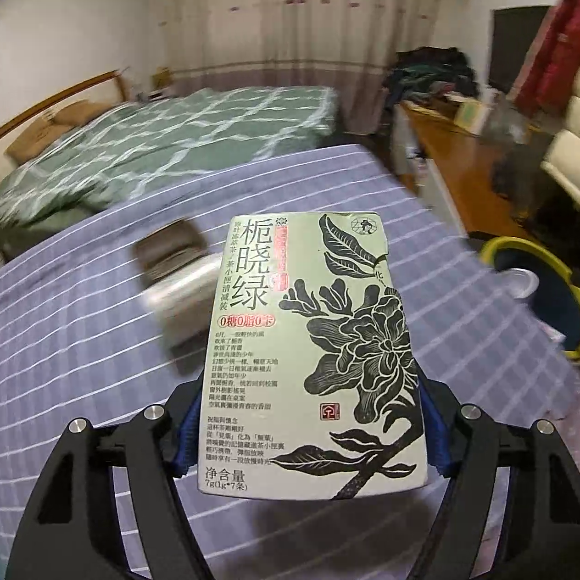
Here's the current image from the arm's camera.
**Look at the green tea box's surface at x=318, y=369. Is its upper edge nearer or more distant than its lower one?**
More distant.

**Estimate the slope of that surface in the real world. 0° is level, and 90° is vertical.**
9 degrees.

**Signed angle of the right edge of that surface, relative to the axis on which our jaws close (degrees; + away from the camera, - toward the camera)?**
-3

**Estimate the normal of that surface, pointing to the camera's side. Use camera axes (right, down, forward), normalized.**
[-0.09, -0.52, -0.85]

